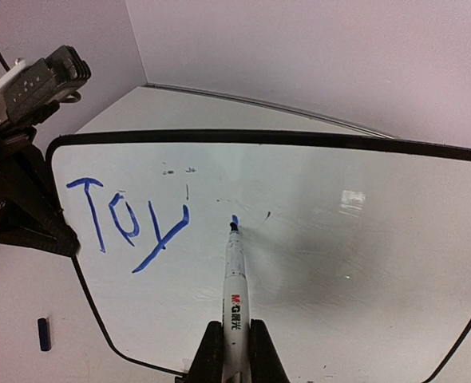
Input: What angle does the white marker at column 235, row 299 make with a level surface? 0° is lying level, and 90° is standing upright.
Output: 20 deg
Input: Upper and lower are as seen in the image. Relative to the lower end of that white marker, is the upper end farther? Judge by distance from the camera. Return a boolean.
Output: true
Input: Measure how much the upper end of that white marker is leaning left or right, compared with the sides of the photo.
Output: 1 deg left
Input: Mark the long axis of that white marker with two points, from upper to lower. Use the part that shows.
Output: column 234, row 215 and column 237, row 382
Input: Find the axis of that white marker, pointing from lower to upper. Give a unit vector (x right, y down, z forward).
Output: [-0.01, -0.44, 0.90]
